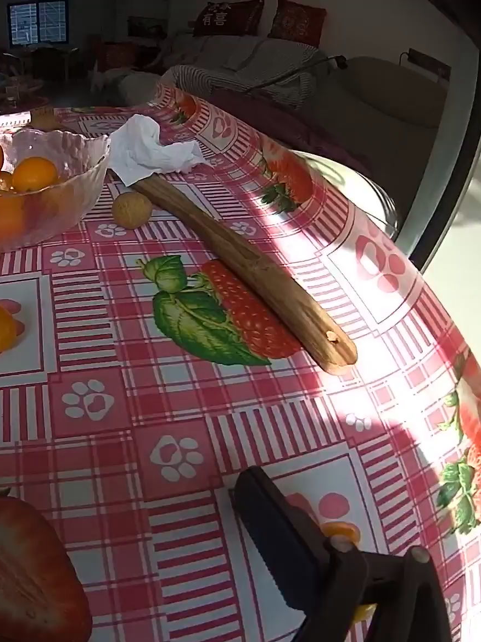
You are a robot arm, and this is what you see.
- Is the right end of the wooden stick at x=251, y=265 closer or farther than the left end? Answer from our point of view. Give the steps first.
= Ends: right x=349, y=369; left x=137, y=177
Axis, left to right (right, down, forward): [0.62, 0.67, -0.40]
Result: Closer.
